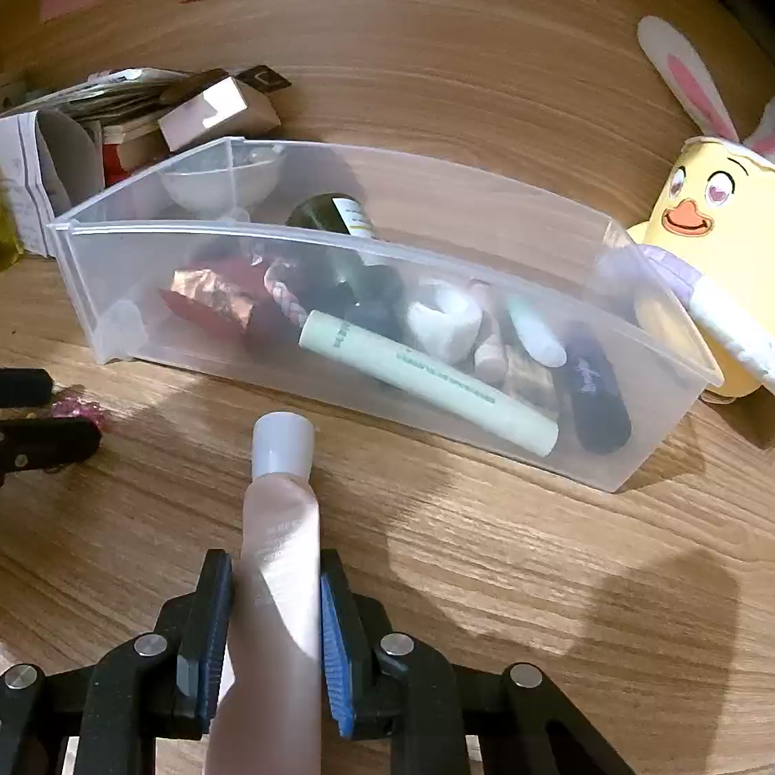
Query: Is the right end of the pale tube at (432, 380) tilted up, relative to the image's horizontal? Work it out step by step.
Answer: Ends: right (555, 444); left (304, 326)
Result: nope
